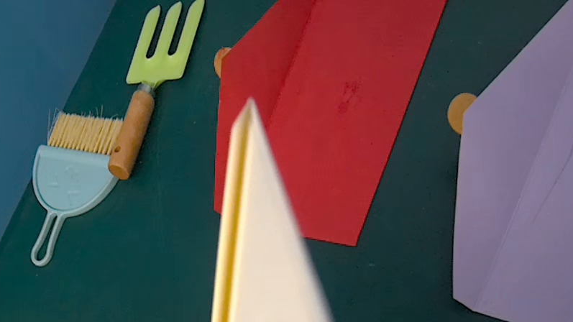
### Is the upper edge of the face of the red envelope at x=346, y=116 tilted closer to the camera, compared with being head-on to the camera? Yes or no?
no

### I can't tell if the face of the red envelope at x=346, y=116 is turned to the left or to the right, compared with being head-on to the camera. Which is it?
left

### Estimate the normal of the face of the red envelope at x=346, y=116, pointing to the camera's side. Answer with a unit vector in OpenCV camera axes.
[-0.26, -0.57, -0.78]

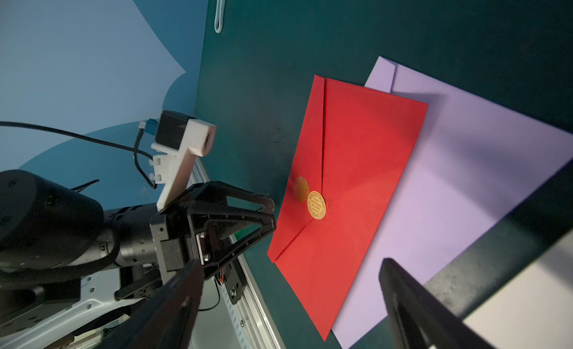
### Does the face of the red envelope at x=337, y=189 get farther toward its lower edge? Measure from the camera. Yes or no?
yes

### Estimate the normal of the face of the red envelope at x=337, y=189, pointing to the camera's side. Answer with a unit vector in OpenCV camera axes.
[-0.76, 0.10, -0.64]

